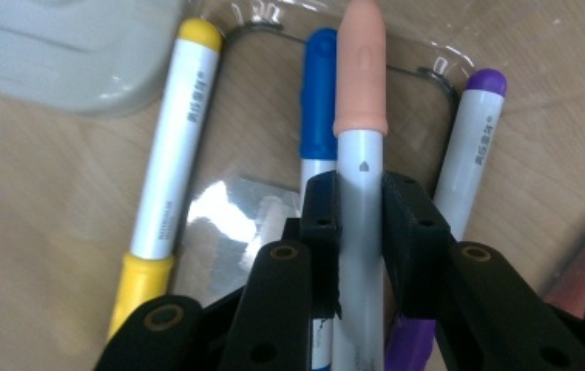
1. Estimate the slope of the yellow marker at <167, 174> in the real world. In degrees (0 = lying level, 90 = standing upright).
0 degrees
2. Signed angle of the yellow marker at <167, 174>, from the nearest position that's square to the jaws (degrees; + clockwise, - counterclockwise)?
15
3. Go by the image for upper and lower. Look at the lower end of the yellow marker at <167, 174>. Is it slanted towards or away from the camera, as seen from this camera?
Away
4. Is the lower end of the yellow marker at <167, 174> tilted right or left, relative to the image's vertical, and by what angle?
Left by 13 degrees
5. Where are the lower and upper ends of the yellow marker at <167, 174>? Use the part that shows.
<132, 336> and <203, 20>
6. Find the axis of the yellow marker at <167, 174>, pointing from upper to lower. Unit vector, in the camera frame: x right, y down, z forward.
(-0.25, 0.96, 0.12)
